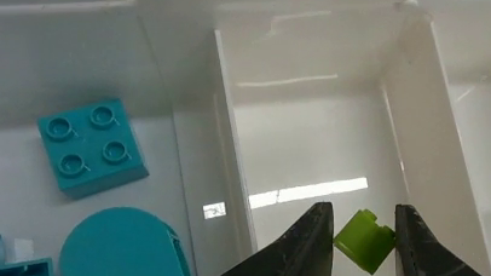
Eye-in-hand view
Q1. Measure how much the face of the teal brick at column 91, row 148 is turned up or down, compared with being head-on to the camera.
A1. 15 degrees up.

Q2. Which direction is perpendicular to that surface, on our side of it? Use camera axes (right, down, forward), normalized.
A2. x=0.02, y=-0.27, z=-0.96

